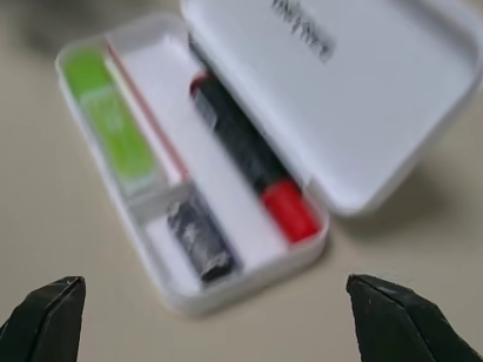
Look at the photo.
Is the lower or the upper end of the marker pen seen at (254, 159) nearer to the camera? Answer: The lower end.
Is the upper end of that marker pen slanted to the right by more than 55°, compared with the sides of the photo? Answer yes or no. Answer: No.
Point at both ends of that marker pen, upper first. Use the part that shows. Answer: (198, 77) and (308, 239)
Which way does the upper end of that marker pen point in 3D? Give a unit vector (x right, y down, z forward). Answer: [-0.47, -0.72, 0.52]
